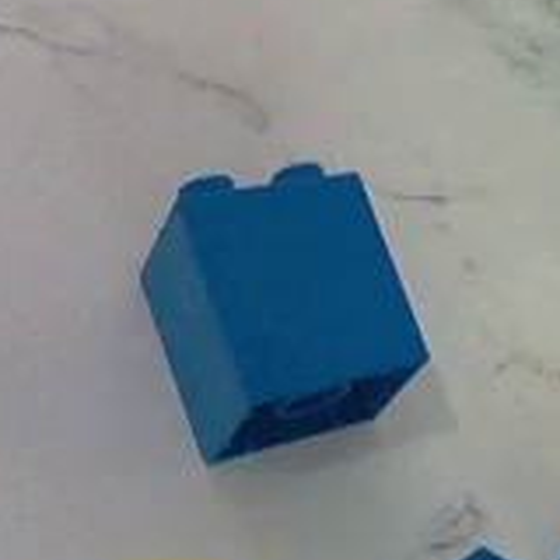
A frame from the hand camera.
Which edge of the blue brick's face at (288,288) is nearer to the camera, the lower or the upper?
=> Lower
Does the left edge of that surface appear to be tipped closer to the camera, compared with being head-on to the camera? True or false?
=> True
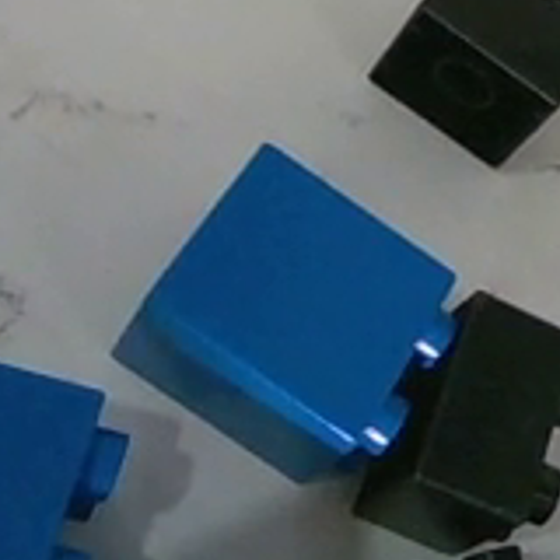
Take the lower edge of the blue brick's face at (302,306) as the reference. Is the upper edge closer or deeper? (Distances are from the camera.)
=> Deeper
